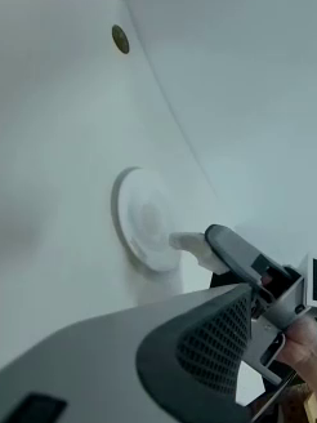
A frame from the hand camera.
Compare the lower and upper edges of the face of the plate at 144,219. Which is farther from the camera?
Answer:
upper
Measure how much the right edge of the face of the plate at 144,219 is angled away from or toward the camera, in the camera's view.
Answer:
away by 53 deg
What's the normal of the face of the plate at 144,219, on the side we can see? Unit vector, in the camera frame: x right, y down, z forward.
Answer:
(0.81, -0.23, -0.54)
